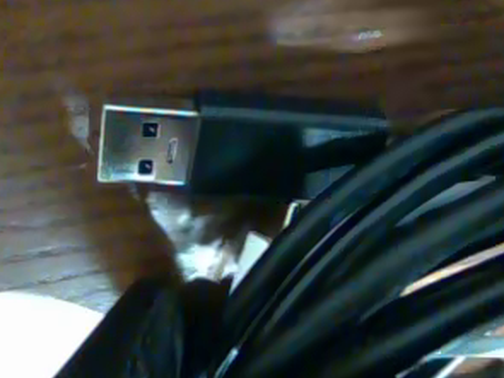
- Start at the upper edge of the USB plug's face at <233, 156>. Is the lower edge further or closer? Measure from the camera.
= Further
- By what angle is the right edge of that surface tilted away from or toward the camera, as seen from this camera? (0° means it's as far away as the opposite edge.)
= Away by 7°
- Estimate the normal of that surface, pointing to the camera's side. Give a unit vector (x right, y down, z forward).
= [0.12, 0.58, -0.80]
